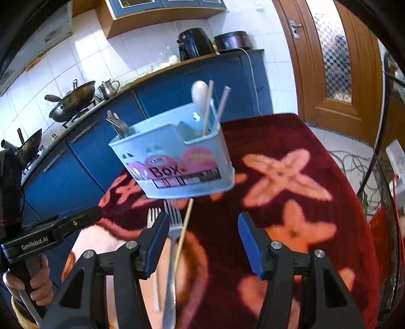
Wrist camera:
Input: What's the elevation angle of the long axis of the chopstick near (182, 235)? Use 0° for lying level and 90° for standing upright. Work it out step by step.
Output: Ends: upper (192, 198); lower (173, 272)
Axis, lower to upper (right, down, forward): x=0.16, y=-0.65, z=0.75
Up: x=-0.31, y=-0.78, z=-0.55
Result: 3°
